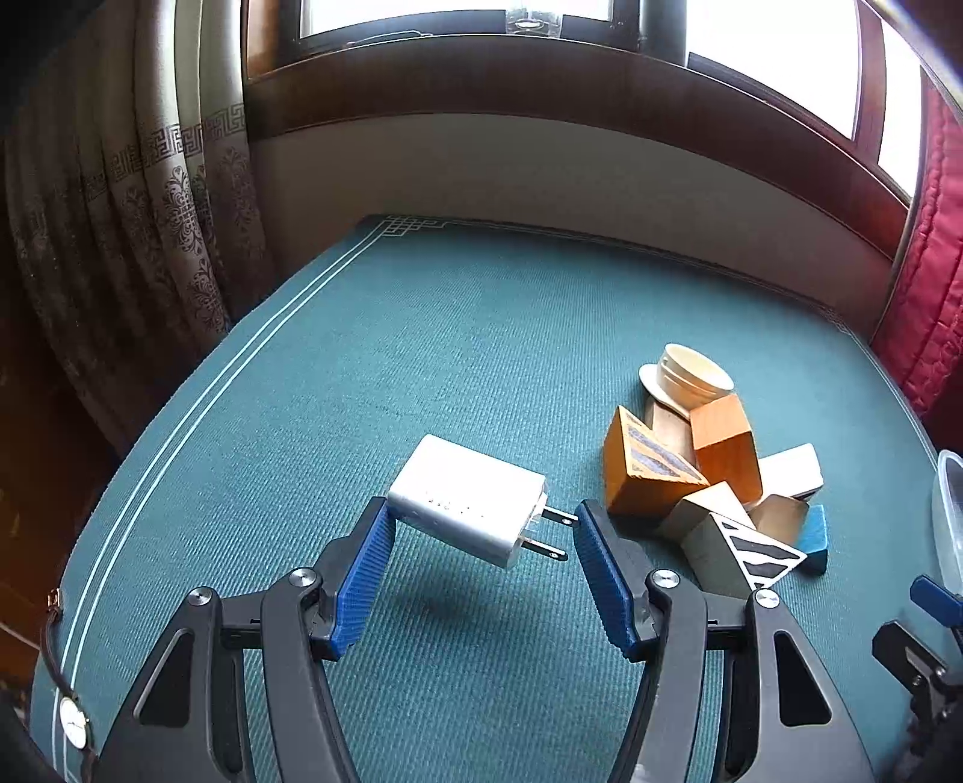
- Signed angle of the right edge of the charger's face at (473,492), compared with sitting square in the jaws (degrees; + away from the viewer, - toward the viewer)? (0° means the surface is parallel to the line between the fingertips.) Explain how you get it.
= Normal (right, down, forward): x=-0.02, y=-0.67, z=-0.74
Line between the fingertips: x=1.00, y=0.01, z=0.01
Result: -2
